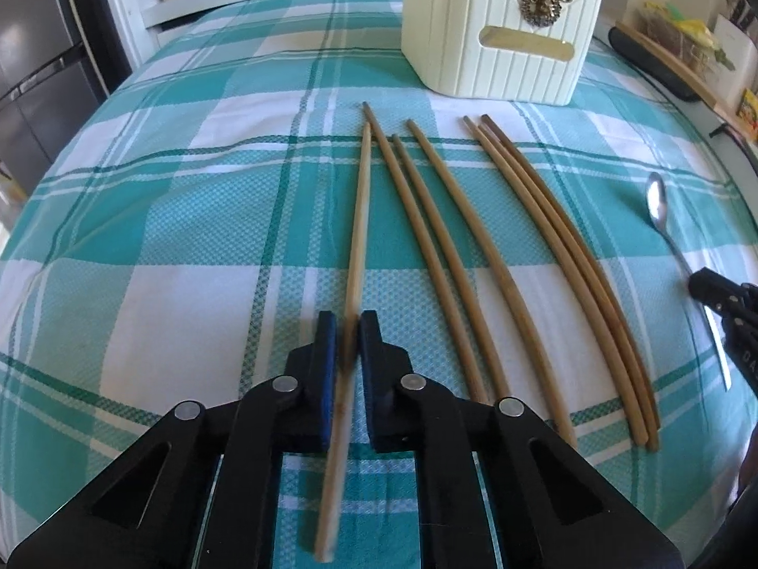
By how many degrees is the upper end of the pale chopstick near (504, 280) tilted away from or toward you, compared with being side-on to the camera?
Away by 22 degrees
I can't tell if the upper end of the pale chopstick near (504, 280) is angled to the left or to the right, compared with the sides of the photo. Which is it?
Left
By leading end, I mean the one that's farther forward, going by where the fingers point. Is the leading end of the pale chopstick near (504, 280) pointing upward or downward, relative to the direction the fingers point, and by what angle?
Up by 40 degrees
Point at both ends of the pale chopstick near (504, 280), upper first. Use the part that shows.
(409, 120) and (571, 450)
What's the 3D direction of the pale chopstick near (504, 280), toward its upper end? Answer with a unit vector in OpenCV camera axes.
[-0.29, -0.86, 0.41]
